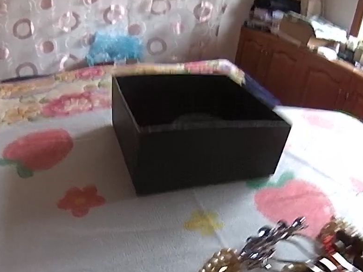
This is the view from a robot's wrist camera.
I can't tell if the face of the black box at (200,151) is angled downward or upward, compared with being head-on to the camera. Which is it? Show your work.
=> Normal (right, down, forward): x=0.33, y=0.50, z=-0.80
Result: down
